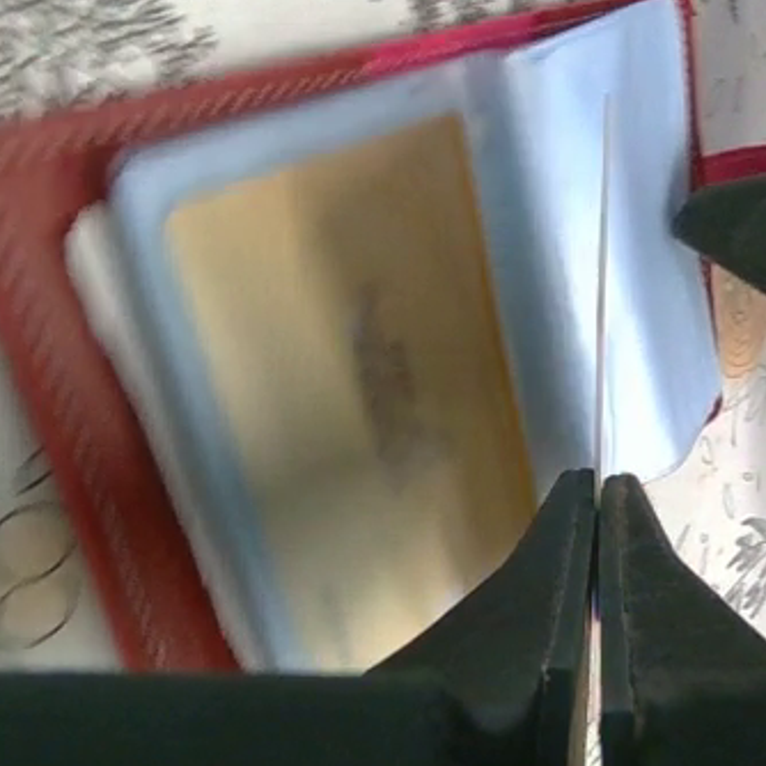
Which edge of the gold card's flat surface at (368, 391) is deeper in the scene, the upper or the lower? The lower edge
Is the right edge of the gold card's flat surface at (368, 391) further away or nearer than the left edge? Further away
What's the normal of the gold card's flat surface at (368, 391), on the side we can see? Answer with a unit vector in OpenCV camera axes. x=0.73, y=0.11, z=-0.68
